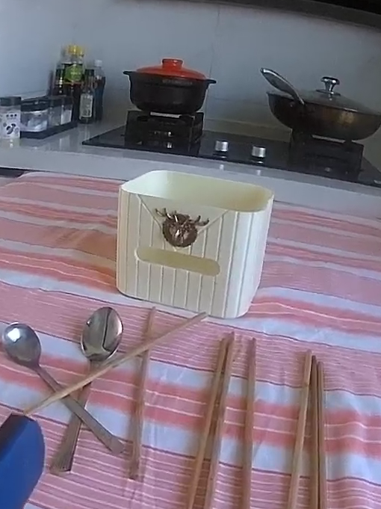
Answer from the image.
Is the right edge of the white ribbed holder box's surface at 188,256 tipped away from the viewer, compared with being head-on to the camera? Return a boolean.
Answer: false
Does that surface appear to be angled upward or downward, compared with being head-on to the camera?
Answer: down
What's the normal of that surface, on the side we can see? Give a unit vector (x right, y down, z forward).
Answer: [-0.31, 0.35, -0.89]
